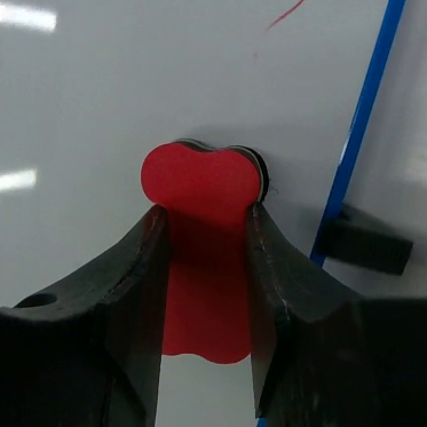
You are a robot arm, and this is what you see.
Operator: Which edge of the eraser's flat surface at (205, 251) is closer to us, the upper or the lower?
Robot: The upper edge
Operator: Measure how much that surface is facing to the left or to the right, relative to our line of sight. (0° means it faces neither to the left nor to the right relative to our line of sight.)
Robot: 11 degrees to the left
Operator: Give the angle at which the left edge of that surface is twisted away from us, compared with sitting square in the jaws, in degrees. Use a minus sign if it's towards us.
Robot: 8
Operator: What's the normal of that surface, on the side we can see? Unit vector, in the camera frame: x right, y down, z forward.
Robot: (-0.16, 0.34, -0.93)
